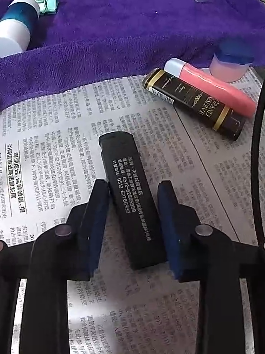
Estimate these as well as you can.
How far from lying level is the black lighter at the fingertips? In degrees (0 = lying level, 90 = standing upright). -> 0°.
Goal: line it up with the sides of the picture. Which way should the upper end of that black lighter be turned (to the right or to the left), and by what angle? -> Turn it 15° right.
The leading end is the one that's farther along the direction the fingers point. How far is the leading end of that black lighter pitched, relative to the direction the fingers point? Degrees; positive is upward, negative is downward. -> 41
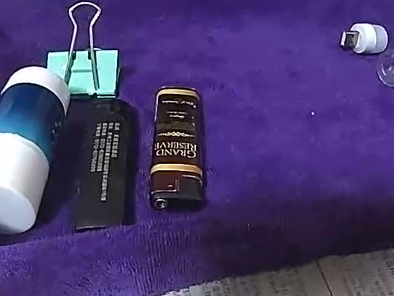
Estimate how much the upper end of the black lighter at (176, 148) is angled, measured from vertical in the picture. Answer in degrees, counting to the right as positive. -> 2
